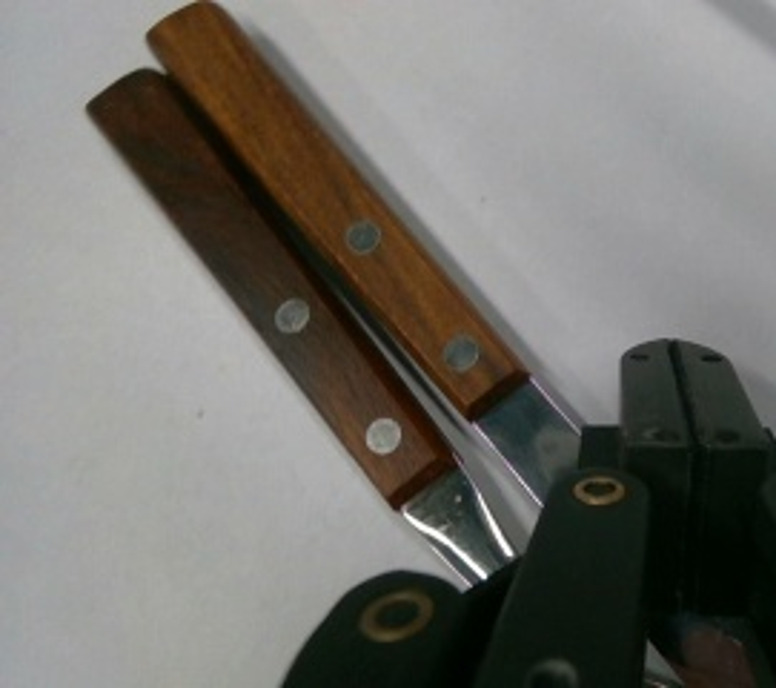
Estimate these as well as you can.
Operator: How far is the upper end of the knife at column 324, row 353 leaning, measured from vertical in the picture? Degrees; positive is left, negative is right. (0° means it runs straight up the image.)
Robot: 39
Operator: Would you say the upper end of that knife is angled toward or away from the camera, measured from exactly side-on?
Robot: away
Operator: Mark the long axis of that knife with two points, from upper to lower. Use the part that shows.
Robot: column 109, row 83 and column 498, row 569
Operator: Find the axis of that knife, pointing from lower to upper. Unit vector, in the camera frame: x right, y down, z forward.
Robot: [-0.58, -0.75, 0.31]
